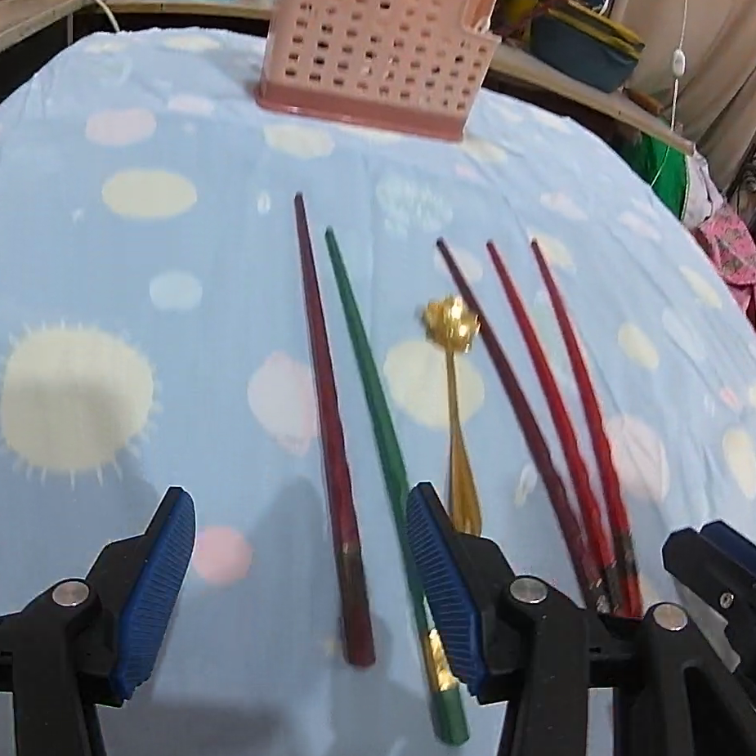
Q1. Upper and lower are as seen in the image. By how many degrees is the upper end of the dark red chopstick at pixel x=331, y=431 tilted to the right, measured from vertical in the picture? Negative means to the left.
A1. -8

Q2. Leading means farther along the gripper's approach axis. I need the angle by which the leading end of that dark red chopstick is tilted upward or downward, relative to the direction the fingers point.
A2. 36 degrees up

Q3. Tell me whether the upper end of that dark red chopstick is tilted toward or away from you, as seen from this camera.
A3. away

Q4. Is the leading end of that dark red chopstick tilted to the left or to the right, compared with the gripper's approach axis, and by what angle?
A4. 6 degrees left

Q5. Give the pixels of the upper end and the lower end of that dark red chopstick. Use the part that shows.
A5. x=297, y=193 and x=362, y=667

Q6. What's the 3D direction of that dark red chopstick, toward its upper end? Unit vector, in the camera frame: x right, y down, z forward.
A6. [-0.18, -0.80, 0.57]

